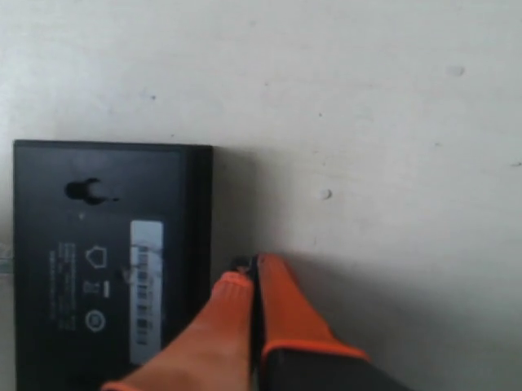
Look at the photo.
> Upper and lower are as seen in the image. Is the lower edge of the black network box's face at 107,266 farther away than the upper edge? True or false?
True
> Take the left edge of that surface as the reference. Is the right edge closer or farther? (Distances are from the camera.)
Closer
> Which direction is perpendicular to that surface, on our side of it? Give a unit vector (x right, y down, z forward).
[-0.15, 0.11, -0.98]
